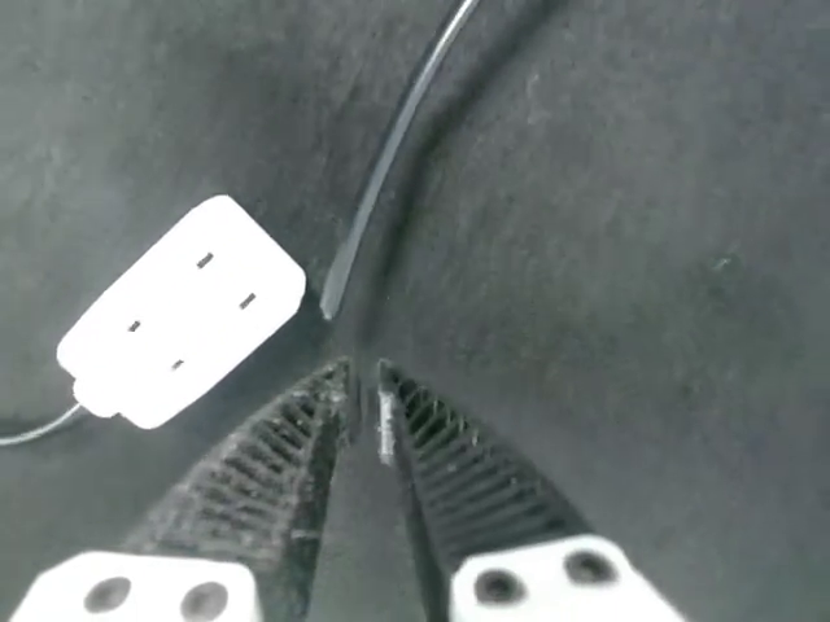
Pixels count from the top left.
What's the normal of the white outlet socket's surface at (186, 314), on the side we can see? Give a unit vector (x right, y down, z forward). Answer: x=0.03, y=0.09, z=-1.00
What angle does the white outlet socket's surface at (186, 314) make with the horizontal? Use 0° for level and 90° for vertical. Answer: 7 degrees.
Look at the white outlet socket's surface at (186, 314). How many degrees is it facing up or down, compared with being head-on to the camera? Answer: Down by 6 degrees.
